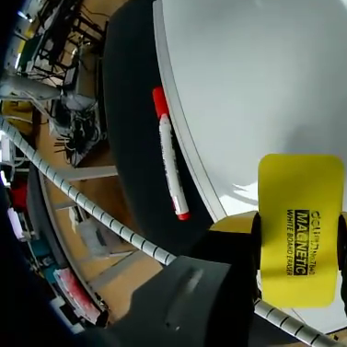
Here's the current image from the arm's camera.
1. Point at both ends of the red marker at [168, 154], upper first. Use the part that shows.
[161, 85] and [185, 220]
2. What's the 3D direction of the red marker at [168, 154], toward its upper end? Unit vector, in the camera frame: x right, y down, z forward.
[-0.21, -0.98, 0.02]
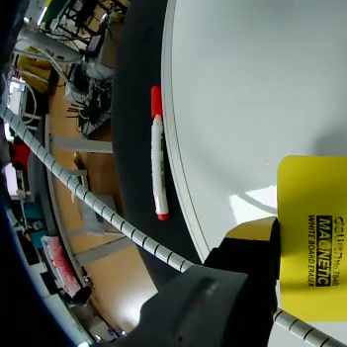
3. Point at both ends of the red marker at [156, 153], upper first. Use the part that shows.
[159, 85] and [164, 220]
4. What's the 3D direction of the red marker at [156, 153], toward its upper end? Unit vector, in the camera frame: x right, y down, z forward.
[-0.06, -1.00, -0.04]
